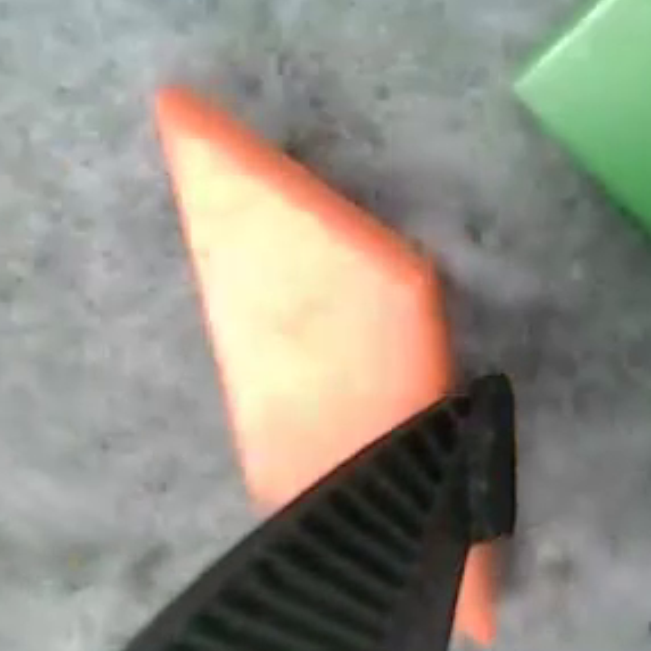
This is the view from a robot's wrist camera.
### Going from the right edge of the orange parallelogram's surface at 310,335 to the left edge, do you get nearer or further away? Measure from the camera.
further away

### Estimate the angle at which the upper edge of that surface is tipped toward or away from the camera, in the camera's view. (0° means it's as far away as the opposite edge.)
toward by 19 deg

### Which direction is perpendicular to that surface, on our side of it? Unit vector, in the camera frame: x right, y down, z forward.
(-0.30, 0.31, -0.90)

